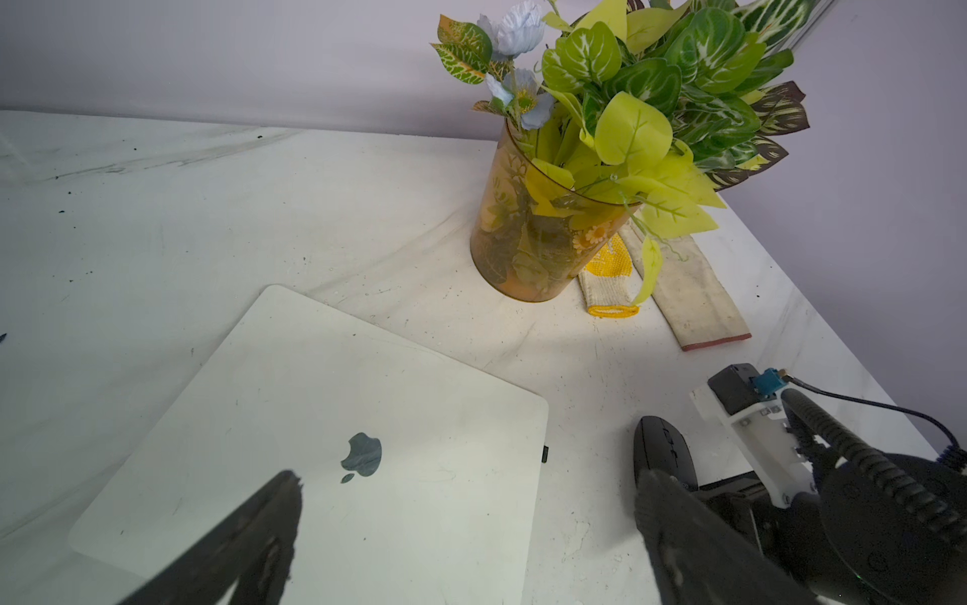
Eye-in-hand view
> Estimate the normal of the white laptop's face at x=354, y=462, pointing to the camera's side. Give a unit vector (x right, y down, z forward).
(0.27, -0.53, -0.80)
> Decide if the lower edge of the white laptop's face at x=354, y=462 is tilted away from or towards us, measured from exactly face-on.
Towards
